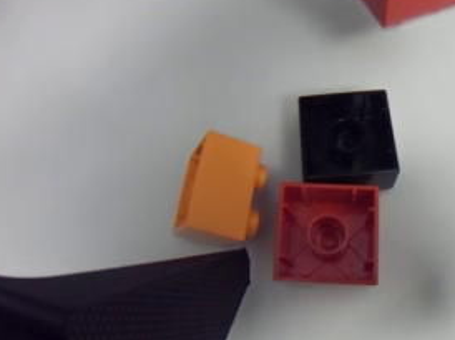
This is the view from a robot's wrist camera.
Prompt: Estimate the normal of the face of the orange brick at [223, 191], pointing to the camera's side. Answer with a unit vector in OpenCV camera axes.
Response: x=0.23, y=-0.26, z=-0.94

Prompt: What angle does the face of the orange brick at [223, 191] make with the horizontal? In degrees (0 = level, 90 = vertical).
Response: 30°

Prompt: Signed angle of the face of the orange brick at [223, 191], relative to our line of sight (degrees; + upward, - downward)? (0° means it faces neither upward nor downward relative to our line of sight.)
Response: 12

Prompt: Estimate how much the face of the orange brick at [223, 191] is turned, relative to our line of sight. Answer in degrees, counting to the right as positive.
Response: 13

